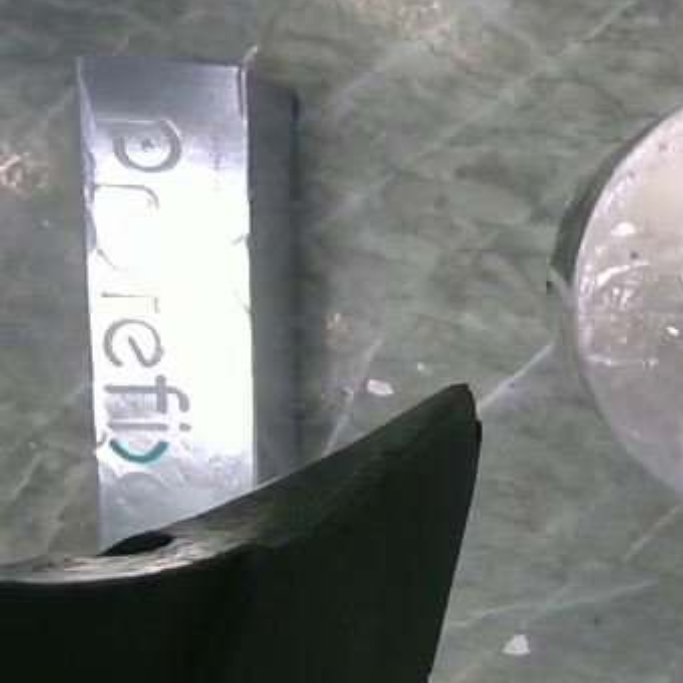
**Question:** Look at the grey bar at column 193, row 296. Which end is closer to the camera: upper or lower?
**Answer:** Upper

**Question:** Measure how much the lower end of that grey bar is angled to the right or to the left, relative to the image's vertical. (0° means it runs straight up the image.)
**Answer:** 2° right

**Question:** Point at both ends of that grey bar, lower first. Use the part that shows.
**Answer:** column 201, row 532 and column 187, row 56

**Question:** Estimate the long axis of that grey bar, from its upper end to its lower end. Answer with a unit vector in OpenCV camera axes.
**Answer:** [0.01, 0.98, 0.19]

